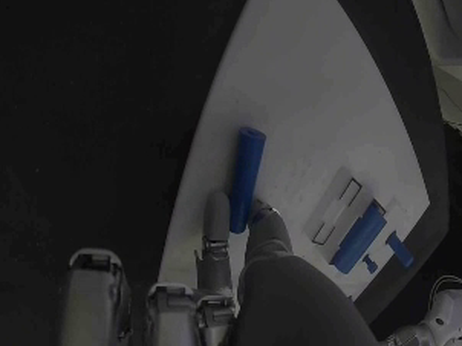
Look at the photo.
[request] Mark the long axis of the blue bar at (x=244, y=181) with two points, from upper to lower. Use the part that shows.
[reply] (x=253, y=128) and (x=236, y=233)
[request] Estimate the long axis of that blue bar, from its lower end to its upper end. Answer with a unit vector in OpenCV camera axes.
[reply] x=0.15, y=-0.92, z=-0.37
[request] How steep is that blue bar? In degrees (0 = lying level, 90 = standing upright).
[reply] 3°
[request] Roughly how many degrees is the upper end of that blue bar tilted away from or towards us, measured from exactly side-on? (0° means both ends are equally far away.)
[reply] 24° towards
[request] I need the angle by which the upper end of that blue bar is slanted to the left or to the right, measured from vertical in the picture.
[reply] 9° right
